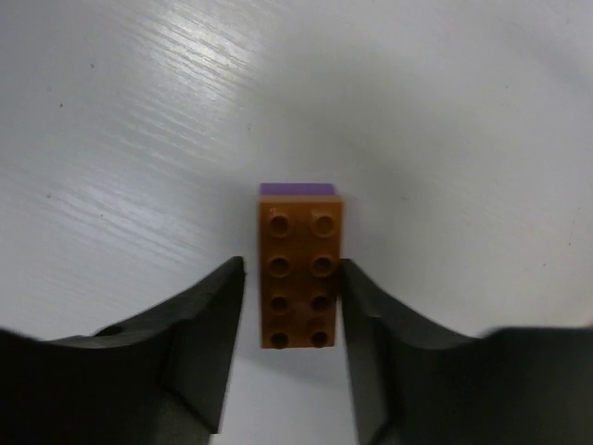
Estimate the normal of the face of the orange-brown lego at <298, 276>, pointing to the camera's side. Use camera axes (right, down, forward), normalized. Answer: x=0.05, y=0.32, z=-0.95
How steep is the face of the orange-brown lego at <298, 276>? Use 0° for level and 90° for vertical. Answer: 1 degree
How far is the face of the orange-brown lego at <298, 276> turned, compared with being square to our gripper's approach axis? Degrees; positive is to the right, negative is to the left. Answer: 6
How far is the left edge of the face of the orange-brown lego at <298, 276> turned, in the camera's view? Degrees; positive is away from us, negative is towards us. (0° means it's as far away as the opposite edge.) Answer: -4
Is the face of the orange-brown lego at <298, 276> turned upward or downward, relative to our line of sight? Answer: down
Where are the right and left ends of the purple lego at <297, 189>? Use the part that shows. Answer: <335, 189> and <259, 189>
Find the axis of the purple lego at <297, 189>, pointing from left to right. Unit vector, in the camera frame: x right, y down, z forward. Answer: x=0.98, y=-0.02, z=0.18
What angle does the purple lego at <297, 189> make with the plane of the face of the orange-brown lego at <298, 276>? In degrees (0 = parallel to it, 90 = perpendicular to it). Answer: 7 degrees
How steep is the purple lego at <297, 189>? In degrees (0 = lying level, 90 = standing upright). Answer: 7 degrees
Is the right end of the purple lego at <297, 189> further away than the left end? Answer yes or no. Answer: yes
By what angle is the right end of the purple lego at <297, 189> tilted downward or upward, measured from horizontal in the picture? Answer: 0 degrees
